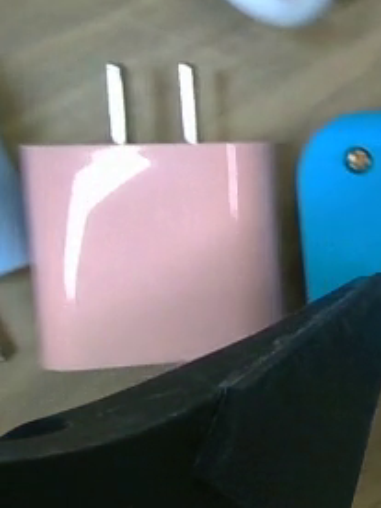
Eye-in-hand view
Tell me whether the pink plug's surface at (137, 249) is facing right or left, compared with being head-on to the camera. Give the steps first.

Normal (right, down, forward): x=-0.16, y=0.17, z=-0.97
Result: Left

